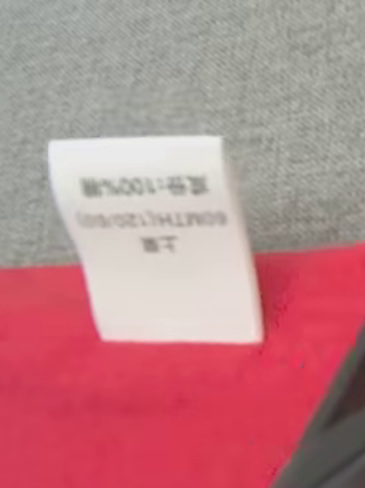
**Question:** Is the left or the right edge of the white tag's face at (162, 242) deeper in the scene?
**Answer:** the left edge

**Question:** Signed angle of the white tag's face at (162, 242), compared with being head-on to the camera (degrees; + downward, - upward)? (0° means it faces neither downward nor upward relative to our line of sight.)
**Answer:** 32

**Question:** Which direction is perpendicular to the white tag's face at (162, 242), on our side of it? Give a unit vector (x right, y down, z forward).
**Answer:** (-0.39, 0.49, -0.78)

